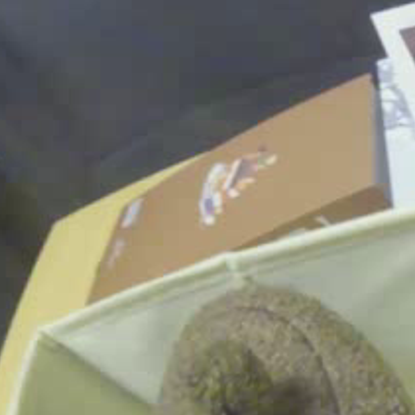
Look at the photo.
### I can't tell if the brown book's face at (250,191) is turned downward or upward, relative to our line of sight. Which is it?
Up.

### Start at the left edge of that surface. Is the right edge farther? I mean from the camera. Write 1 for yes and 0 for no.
0

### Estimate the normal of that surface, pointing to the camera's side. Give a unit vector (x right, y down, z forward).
(-0.65, -0.64, -0.41)

